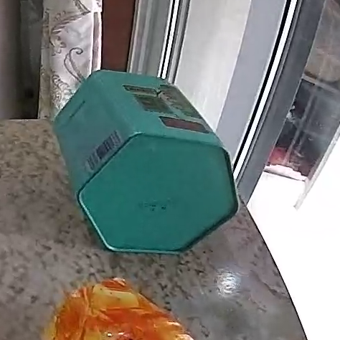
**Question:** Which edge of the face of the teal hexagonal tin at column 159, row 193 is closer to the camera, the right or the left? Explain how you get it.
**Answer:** Normal (right, down, forward): x=0.31, y=0.60, z=-0.73
Result: the left edge

